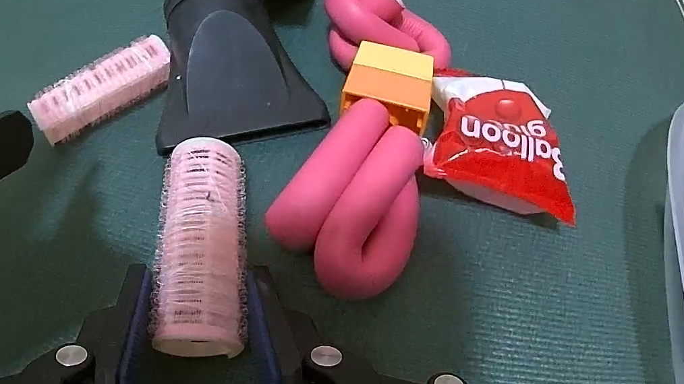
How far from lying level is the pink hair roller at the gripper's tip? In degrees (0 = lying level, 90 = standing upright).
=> 0°
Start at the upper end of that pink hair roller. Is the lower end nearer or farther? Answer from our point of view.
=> Nearer
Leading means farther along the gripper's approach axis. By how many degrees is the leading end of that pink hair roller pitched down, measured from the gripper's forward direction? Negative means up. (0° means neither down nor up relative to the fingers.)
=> -39
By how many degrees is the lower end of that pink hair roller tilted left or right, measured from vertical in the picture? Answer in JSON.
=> {"direction": "none", "degrees": 0}
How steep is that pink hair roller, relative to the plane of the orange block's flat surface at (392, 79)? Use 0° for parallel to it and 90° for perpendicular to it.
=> 3°
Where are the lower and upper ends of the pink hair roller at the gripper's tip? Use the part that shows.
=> (201, 357) and (201, 137)
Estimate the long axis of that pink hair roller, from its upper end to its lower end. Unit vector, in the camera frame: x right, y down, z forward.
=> (0.19, 0.84, -0.51)
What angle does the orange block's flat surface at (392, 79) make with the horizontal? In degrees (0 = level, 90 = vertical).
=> 4°
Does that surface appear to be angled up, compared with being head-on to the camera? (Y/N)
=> Y
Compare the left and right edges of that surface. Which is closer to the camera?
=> Left
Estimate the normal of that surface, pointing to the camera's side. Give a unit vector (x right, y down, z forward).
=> (0.11, -0.59, -0.80)
